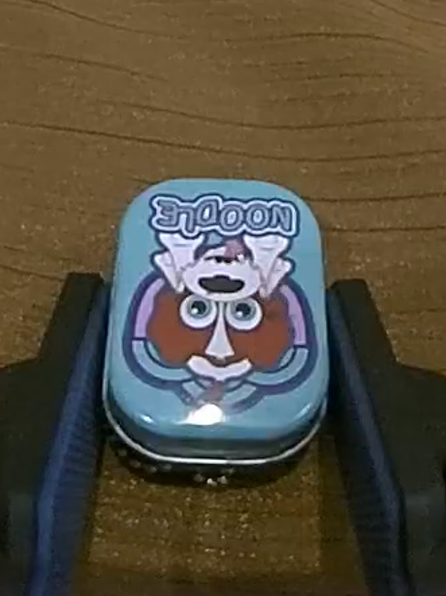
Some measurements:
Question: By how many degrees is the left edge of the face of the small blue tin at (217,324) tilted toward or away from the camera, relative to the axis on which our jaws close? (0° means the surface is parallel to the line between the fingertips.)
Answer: 0°

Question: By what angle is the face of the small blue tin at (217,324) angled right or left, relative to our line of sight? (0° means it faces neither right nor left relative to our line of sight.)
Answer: 1° right

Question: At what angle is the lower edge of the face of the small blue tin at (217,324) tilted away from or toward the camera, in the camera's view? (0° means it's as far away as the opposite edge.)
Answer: 21° toward the camera

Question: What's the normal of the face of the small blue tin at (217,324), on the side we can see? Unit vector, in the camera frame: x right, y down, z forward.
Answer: x=0.02, y=-0.38, z=-0.92

